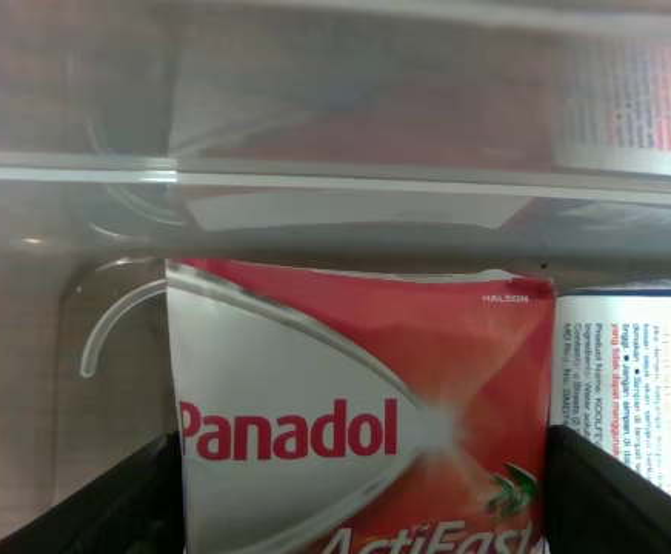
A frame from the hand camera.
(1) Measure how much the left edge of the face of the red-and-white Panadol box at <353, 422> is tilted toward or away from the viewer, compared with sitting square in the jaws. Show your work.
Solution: Normal (right, down, forward): [0.09, -0.02, -1.00]
Line between the fingertips: [1.00, 0.01, -0.04]
Result: toward the viewer by 7°
